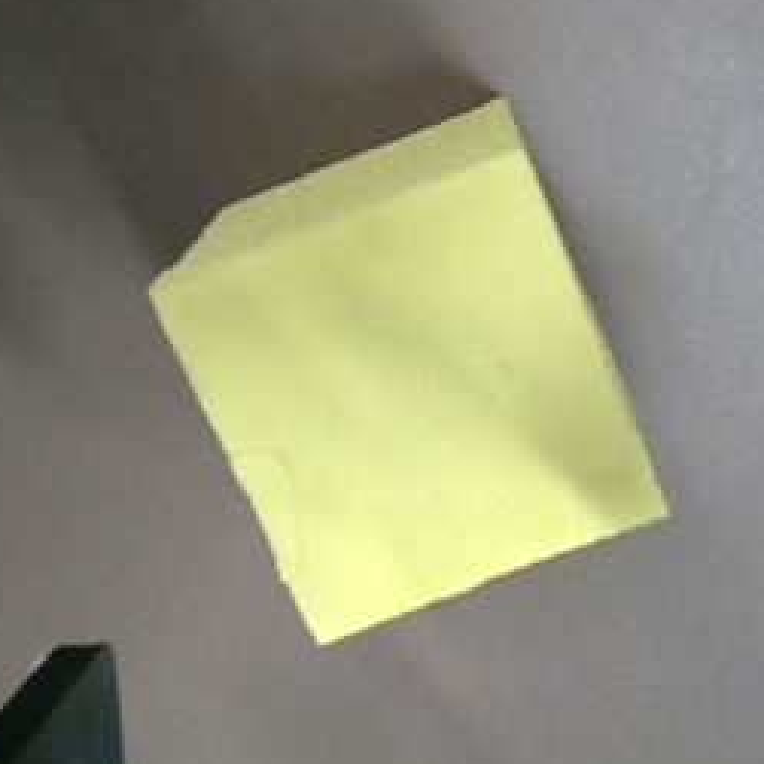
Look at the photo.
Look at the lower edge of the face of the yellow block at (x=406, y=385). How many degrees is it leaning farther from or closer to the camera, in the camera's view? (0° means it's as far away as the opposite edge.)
20° farther from the camera.
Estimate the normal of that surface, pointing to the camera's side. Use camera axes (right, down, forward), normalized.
(-0.09, 0.34, -0.94)
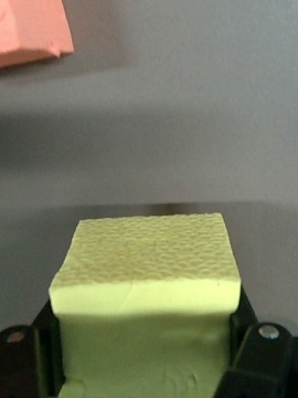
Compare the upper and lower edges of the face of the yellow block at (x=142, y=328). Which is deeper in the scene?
The lower edge.
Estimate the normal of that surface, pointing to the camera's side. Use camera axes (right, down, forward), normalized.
(-0.07, 0.26, -0.96)
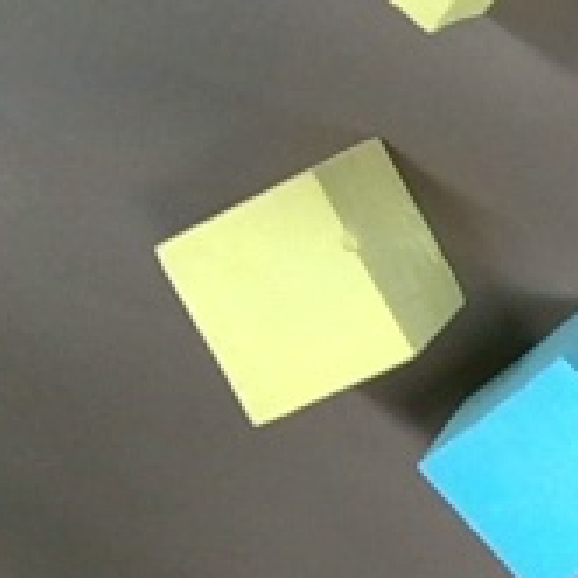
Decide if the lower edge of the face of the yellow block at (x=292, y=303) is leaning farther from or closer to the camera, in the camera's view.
Farther from the camera.
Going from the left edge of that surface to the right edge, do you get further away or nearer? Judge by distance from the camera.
Nearer.
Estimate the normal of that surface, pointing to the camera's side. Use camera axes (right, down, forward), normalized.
(-0.39, 0.30, -0.87)
